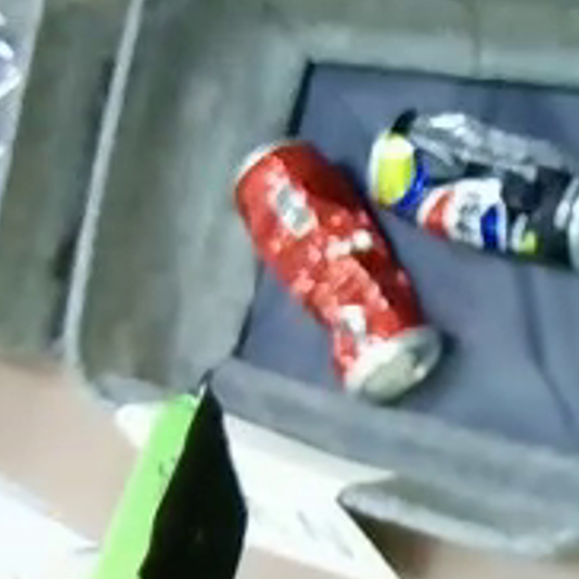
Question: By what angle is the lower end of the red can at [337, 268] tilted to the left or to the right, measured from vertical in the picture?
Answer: right by 32 degrees

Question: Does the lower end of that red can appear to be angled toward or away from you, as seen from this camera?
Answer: toward

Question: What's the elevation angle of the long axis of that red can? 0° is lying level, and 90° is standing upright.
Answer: 2 degrees

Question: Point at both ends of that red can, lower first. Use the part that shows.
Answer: [413, 387] and [263, 147]

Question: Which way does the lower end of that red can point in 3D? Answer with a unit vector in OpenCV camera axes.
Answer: x=0.45, y=0.76, z=-0.46

